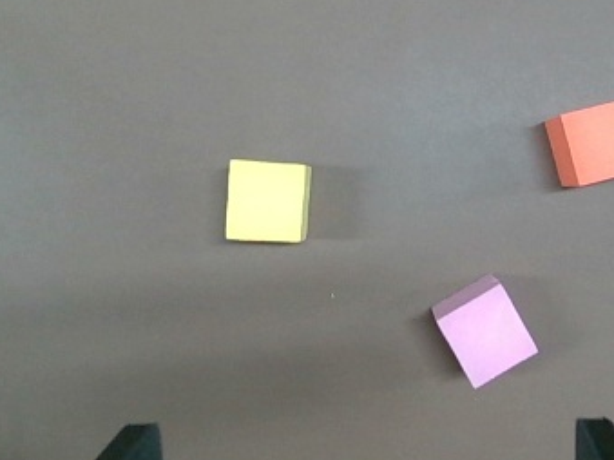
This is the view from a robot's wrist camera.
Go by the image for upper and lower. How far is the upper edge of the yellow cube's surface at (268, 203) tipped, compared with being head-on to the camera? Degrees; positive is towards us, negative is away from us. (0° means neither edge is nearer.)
2

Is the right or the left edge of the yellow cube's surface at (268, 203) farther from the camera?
The left edge

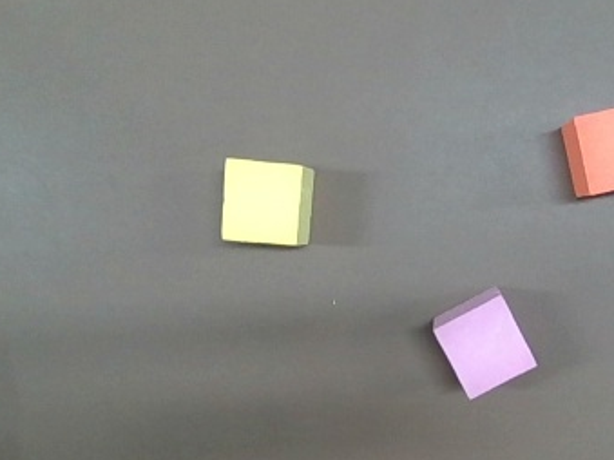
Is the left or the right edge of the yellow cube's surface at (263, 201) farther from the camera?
The left edge

